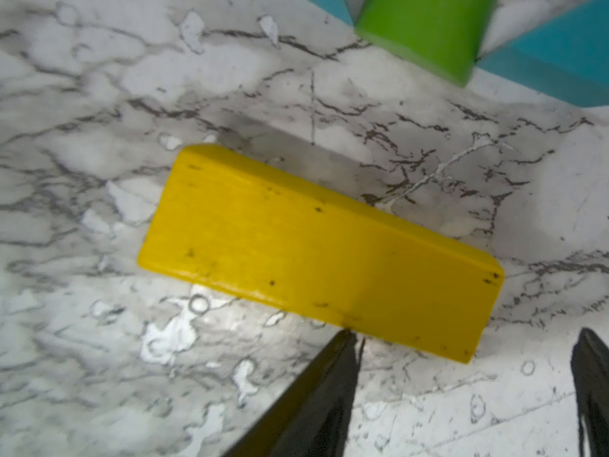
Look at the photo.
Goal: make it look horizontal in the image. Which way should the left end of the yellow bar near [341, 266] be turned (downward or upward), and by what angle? turn it downward by 20 deg
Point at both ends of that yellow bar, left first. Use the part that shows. [152, 195] and [492, 322]
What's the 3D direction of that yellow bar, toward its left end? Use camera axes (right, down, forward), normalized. x=-0.91, y=-0.39, z=0.10
